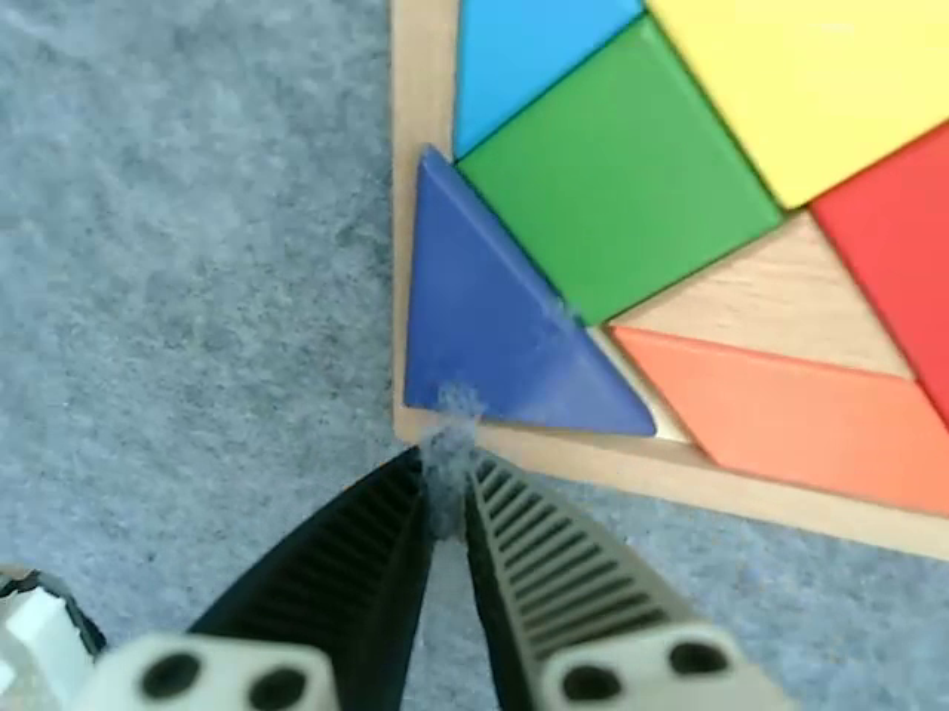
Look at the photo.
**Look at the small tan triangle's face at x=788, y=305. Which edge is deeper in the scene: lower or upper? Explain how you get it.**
Normal (right, down, forward): x=-0.22, y=0.51, z=-0.83
Result: the lower edge

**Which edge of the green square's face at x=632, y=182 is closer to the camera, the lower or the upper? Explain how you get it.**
Normal (right, down, forward): x=-0.22, y=0.51, z=-0.83
Result: the upper edge

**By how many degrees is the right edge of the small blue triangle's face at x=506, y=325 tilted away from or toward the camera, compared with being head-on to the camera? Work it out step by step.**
Normal (right, down, forward): x=-0.19, y=0.53, z=-0.82
Result: toward the camera by 10 degrees

